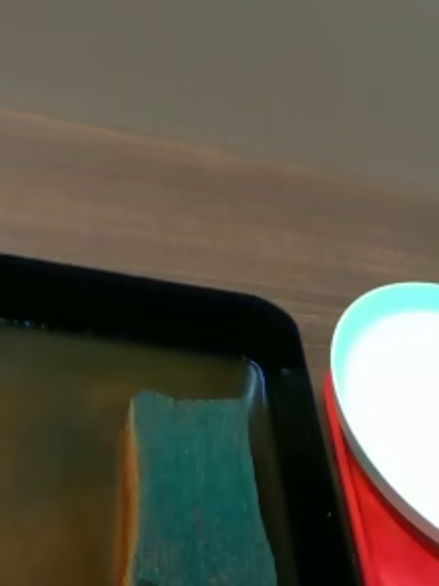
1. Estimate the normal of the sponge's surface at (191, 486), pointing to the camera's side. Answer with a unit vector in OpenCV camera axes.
x=0.19, y=-0.78, z=-0.59
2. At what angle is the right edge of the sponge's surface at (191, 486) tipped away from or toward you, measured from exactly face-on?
away by 12 degrees
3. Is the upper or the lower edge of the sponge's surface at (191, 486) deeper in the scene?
upper
